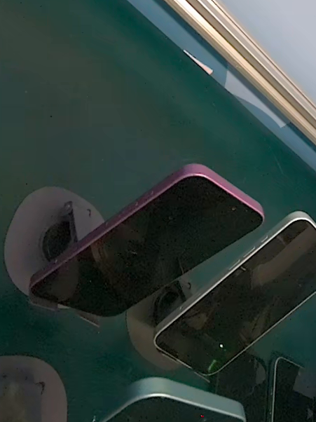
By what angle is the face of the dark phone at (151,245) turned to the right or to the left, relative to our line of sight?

1° right

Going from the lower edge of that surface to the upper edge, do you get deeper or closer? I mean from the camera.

closer

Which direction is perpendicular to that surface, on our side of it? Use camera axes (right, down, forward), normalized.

(0.01, 0.78, -0.62)

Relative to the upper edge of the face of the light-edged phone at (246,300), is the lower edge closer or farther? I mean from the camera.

farther

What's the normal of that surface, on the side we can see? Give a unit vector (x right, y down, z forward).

(0.07, 0.61, -0.79)

